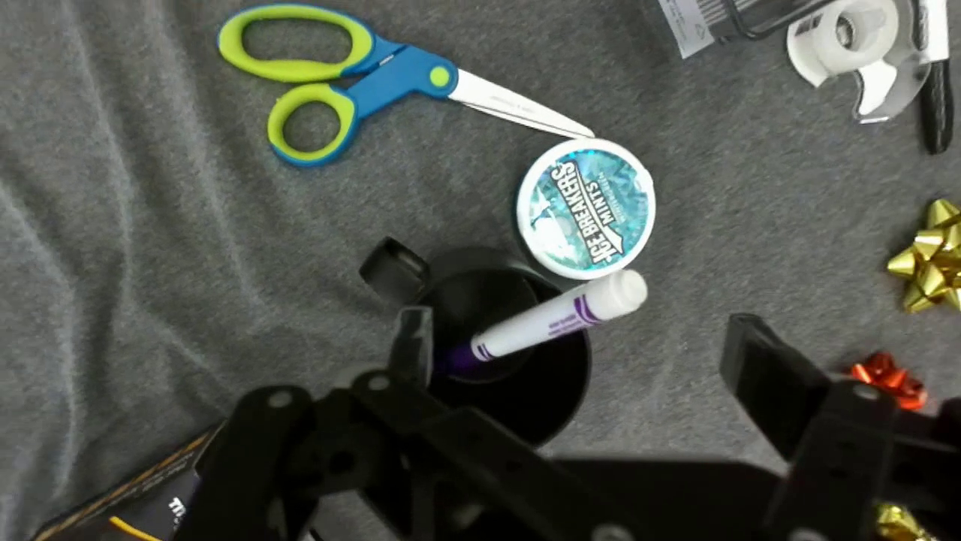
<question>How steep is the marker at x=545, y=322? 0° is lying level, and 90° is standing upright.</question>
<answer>49 degrees</answer>
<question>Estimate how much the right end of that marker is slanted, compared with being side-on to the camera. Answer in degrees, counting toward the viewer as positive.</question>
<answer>50</answer>
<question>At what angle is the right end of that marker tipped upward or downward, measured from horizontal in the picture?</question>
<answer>22 degrees up</answer>
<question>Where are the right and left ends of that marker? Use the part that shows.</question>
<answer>x=645, y=281 and x=447, y=363</answer>
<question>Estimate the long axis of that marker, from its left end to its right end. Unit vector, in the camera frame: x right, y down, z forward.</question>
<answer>(0.53, -0.33, -0.78)</answer>
